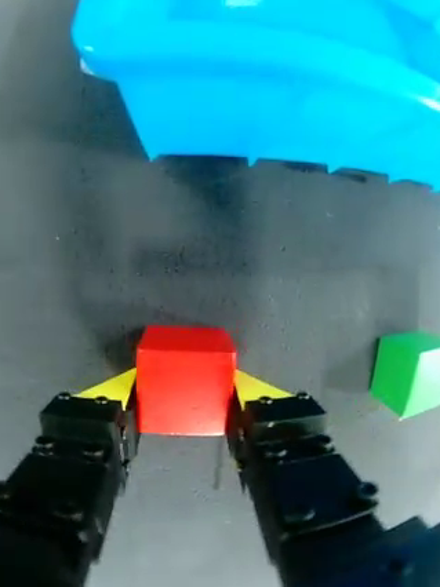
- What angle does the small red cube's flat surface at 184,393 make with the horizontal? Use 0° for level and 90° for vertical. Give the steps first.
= Normal (right, down, forward): x=0.12, y=0.11, z=-0.99
Up: x=0.13, y=0.12, z=-0.98
Result: 1 degree
